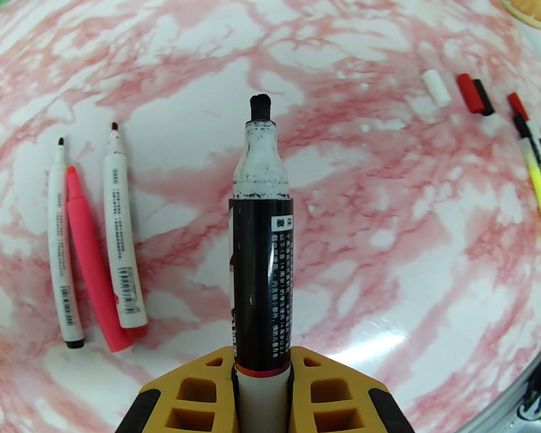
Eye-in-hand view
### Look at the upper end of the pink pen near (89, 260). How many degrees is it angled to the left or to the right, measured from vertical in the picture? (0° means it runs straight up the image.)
15 degrees left.

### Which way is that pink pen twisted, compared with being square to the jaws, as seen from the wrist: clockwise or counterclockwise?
CCW.

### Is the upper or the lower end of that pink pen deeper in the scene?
Upper.

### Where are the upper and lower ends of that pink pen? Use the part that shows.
(71, 166) and (122, 351)

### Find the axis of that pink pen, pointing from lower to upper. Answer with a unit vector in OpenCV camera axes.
[-0.36, -0.93, 0.11]

